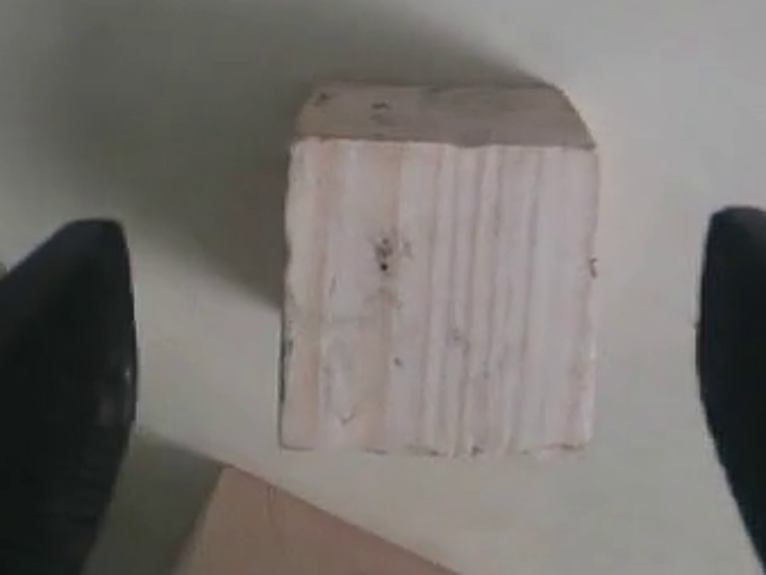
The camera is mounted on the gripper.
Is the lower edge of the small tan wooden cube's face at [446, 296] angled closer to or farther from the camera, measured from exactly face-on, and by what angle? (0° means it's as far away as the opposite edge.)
20° farther

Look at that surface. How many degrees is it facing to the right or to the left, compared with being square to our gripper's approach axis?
4° left

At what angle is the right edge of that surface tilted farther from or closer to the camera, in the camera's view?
1° closer

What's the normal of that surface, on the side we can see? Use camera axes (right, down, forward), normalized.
[-0.07, 0.34, -0.94]

